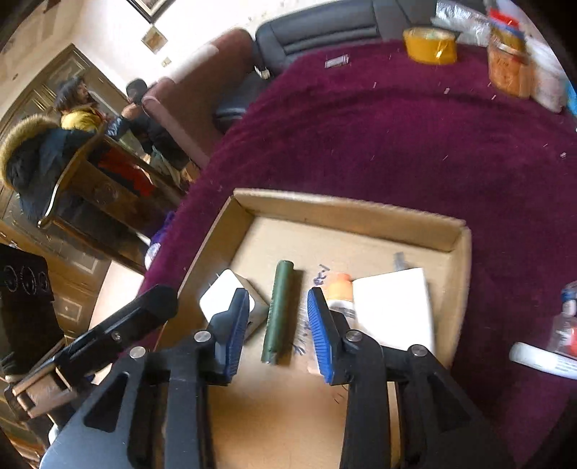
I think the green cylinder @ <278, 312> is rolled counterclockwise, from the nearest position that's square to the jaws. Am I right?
No.
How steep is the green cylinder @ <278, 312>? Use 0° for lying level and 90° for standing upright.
1°.
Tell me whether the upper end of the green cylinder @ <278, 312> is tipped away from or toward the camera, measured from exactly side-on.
Away.
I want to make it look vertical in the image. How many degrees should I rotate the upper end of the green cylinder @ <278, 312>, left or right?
Turn it 8° left.
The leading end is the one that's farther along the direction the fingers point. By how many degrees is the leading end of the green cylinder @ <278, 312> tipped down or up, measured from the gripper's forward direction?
47° up.
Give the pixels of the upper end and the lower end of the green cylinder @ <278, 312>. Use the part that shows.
<285, 260> and <270, 364>
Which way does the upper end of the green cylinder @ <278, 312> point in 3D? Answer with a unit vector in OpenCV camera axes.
(0.11, -0.87, 0.48)
